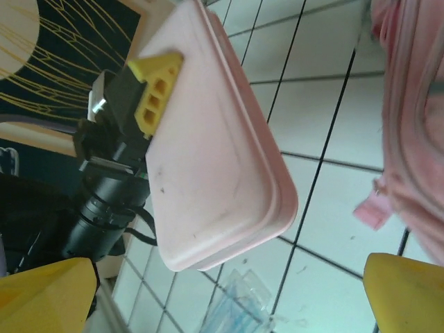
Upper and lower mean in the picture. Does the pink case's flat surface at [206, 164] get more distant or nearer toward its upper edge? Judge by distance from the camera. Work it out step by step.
Normal (right, down, forward): (-0.68, -0.24, -0.70)
Result: More distant
